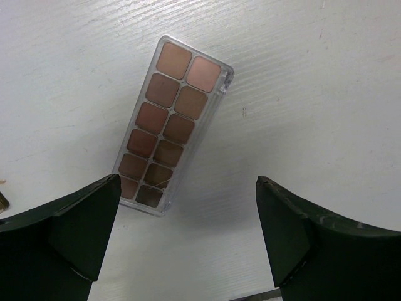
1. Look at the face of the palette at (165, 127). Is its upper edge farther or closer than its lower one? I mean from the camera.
Closer
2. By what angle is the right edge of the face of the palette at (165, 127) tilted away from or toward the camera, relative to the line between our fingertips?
3 degrees away from the camera
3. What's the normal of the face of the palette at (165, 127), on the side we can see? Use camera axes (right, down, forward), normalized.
x=0.07, y=0.41, z=-0.91
